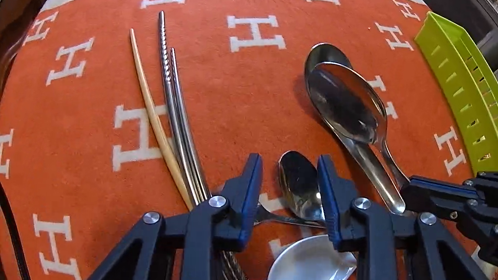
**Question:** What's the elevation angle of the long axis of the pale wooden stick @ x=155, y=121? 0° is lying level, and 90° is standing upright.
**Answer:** 0°

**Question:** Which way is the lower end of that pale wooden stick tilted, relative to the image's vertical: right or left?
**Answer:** Right

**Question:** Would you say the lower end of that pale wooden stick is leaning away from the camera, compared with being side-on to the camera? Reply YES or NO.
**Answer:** NO

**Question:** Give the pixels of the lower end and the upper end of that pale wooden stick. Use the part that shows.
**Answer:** x=194, y=208 and x=131, y=28

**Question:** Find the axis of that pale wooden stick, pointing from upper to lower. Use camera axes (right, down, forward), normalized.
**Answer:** (0.49, 0.83, -0.25)

